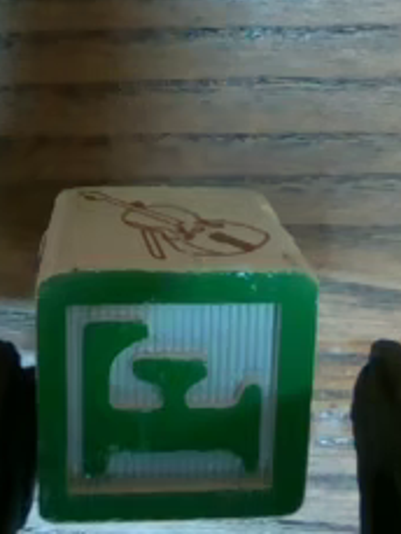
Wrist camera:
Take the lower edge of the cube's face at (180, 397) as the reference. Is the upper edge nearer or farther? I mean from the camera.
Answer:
Nearer.
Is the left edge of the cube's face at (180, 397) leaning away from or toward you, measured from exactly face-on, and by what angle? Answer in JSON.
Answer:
{"direction": "toward", "degrees": 7}
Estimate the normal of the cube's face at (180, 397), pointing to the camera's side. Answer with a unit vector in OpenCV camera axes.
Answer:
x=0.13, y=0.31, z=-0.94
